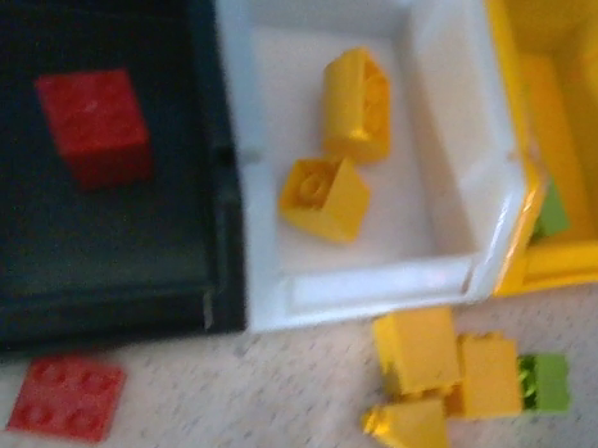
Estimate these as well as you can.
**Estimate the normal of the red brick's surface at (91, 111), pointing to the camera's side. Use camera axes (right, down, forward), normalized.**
x=0.13, y=-0.29, z=-0.95

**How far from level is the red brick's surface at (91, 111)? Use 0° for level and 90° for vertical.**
3 deg

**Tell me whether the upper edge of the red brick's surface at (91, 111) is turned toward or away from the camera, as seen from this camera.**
away from the camera

